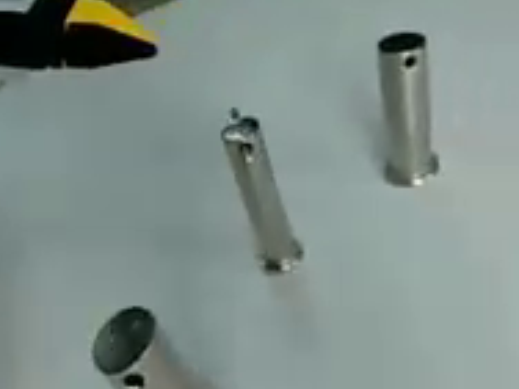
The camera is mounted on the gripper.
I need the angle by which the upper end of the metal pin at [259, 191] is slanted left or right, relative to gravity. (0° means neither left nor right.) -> 0°
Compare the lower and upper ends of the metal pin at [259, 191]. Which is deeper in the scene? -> Lower
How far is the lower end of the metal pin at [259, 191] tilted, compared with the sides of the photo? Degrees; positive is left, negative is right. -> -18
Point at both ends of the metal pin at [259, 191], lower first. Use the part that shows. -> [287, 270] and [235, 110]
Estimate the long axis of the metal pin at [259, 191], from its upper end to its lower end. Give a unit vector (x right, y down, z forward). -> x=0.28, y=0.75, z=0.60
